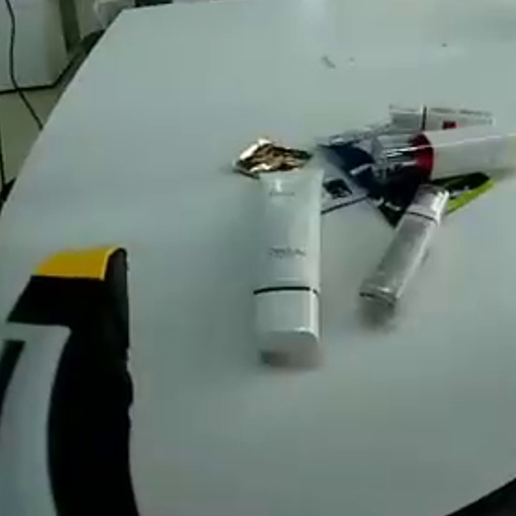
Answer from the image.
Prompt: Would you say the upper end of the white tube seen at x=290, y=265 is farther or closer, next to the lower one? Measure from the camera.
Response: Farther.

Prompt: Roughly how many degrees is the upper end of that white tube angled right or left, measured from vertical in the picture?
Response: Right by 3°.

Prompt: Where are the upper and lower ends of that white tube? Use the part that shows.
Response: x=296, y=168 and x=286, y=362

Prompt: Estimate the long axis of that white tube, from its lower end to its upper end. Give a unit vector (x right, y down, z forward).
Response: (0.12, -0.72, 0.69)

